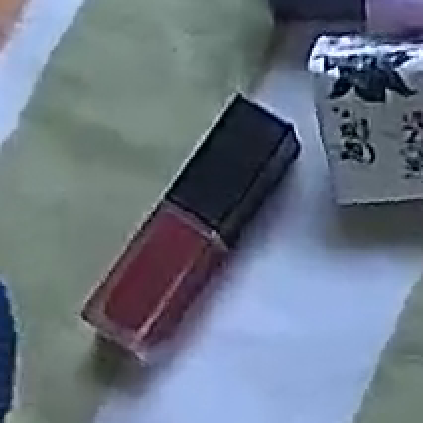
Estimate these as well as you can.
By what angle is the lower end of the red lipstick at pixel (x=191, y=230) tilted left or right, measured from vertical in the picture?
Left by 36 degrees.

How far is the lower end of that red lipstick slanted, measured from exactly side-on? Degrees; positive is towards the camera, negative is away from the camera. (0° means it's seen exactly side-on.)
5

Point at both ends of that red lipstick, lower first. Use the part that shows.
(x=110, y=344) and (x=274, y=115)

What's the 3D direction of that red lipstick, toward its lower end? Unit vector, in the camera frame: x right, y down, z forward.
[-0.58, 0.81, -0.10]

